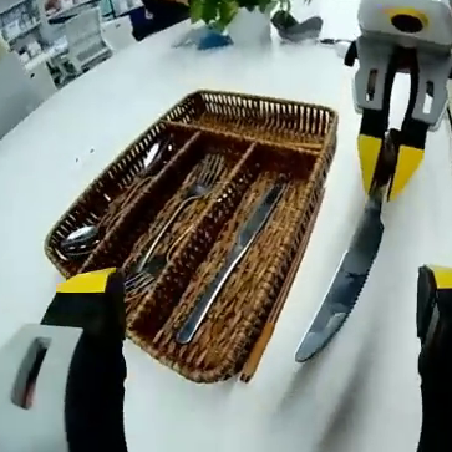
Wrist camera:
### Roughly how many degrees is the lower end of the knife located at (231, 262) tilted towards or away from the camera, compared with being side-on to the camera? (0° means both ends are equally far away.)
towards the camera by 19°

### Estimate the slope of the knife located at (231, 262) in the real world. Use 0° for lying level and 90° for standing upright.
1°

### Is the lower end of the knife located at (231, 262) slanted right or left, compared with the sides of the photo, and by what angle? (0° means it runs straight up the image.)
left by 32°

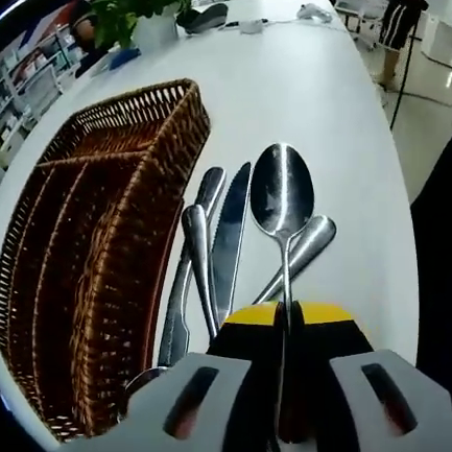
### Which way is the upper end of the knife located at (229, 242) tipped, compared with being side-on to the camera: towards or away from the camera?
away from the camera

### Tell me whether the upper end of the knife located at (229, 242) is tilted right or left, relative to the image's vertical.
right

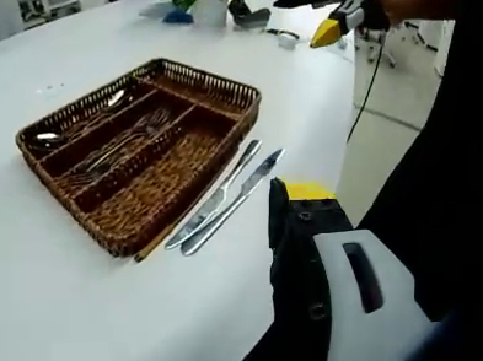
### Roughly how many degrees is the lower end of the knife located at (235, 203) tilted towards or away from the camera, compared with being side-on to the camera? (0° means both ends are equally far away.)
towards the camera by 37°

